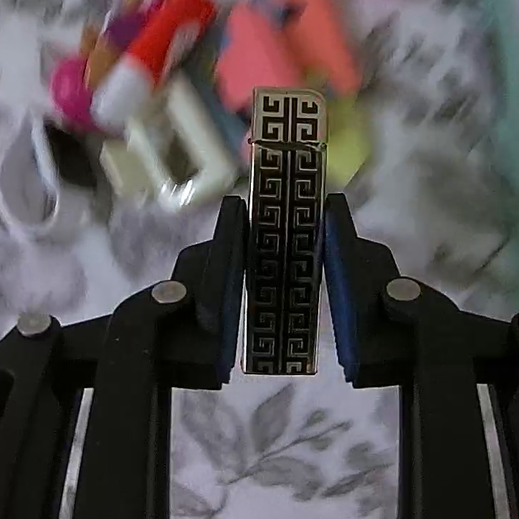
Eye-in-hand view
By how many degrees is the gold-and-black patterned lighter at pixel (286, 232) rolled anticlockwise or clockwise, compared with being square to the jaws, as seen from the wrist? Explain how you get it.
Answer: Ends: upper (294, 89); lower (276, 375)
Axis, lower to upper (right, down, forward): (0.06, -0.98, -0.18)
Fingers: (0.03, -0.60, 0.80)
Result: 4 degrees clockwise
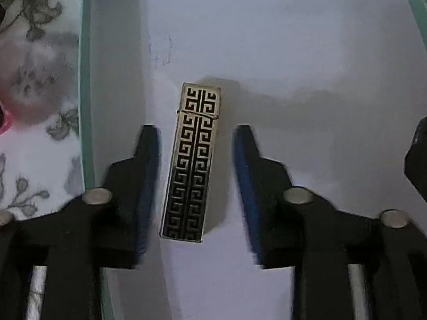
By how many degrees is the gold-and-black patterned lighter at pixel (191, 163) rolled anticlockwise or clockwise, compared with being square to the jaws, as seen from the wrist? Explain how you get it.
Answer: Ends: upper (201, 84); lower (180, 241)
Axis, lower to upper (right, down, forward): (0.11, -0.99, 0.08)
Fingers: (-0.07, -0.56, 0.82)
Result: 9 degrees clockwise
